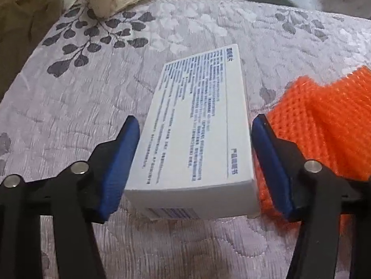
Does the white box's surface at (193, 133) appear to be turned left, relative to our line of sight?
Yes

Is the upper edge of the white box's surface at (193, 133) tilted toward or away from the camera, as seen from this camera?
Away from the camera

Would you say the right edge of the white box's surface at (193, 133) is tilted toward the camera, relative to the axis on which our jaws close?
Yes

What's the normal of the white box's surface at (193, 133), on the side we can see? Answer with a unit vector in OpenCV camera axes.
(-0.30, -0.65, -0.70)

